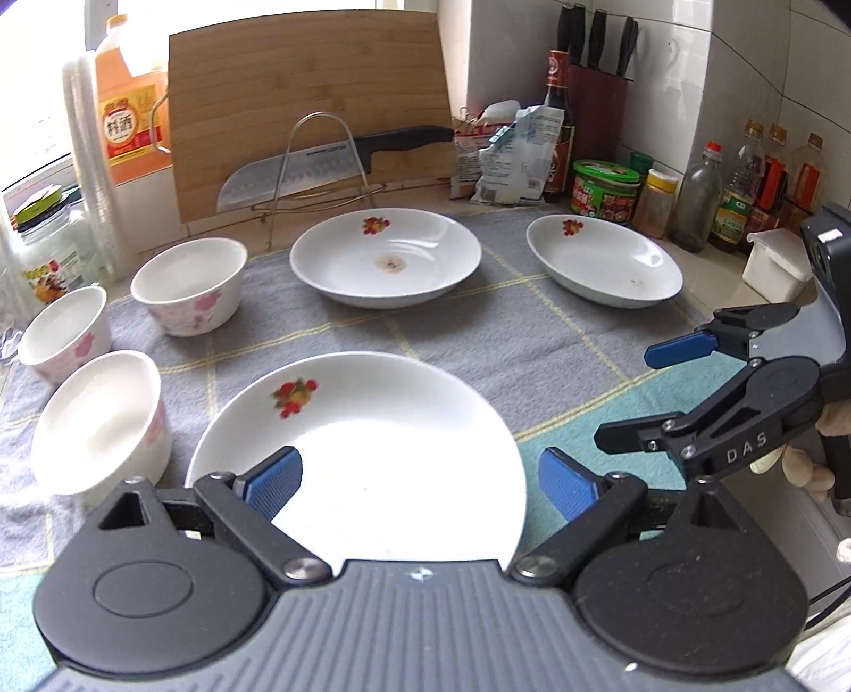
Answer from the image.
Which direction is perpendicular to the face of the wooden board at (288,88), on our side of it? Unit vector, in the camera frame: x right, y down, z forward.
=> [0.41, 0.28, -0.87]
